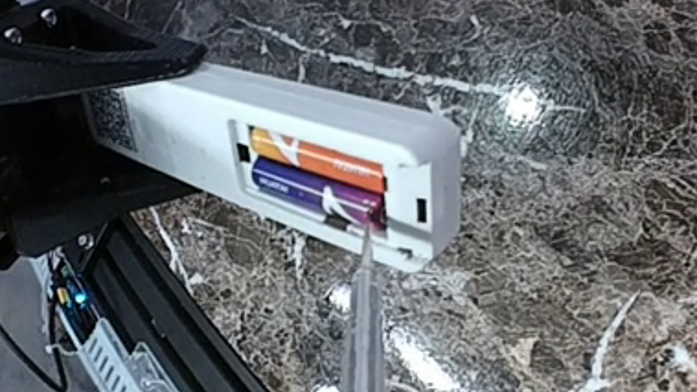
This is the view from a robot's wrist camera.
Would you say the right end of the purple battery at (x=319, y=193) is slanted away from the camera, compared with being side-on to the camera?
no
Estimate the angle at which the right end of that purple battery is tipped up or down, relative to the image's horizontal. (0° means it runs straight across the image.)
down by 19 degrees
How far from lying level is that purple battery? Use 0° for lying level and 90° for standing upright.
4 degrees
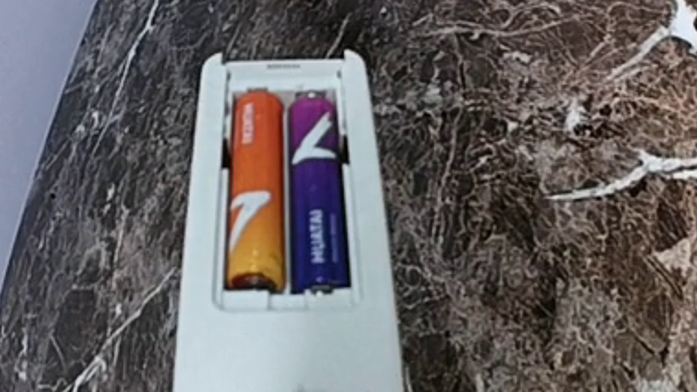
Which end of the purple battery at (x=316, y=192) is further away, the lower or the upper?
the upper end
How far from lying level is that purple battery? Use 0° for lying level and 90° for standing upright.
7 degrees
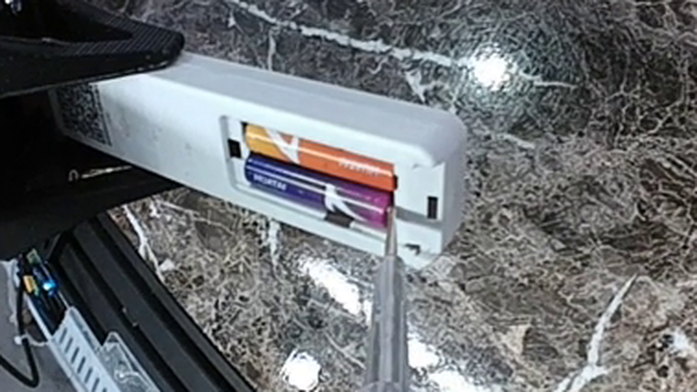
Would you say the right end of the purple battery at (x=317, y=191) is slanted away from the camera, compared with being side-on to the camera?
no
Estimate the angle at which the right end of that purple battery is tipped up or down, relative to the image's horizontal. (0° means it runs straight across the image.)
down by 18 degrees
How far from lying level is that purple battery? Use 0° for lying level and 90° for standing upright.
8 degrees
